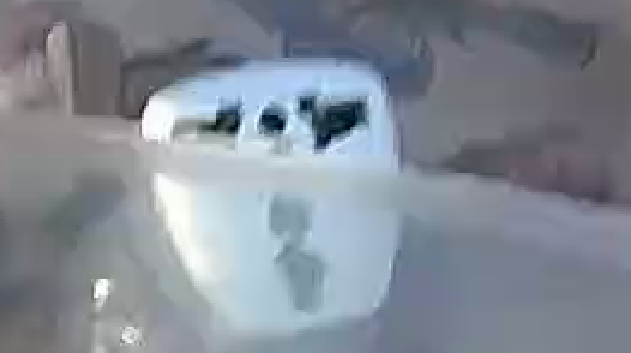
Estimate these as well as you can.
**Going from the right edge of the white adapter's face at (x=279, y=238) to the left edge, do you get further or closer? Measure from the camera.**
Further.

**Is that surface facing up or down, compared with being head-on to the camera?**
Down.

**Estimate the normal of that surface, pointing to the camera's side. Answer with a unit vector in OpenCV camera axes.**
(-0.24, 0.56, -0.79)

